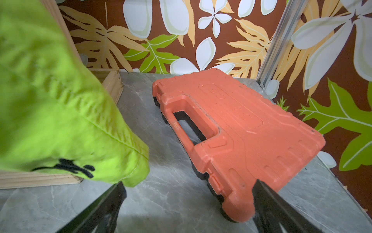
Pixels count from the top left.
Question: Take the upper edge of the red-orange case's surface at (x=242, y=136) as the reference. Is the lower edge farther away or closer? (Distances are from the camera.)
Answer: Closer.

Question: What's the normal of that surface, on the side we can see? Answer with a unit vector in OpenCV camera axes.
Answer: x=0.07, y=-0.74, z=-0.67

